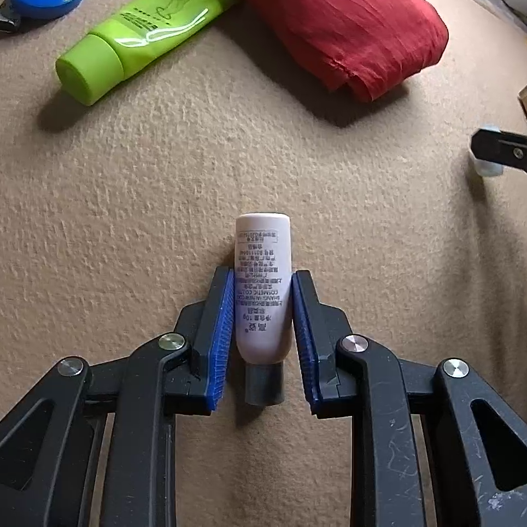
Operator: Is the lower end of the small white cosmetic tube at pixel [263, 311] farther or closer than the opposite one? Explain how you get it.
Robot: Ends: lower [260, 408]; upper [266, 212]
Axis, upper to lower (right, down, forward): [-0.02, 1.00, 0.08]
Result: Farther
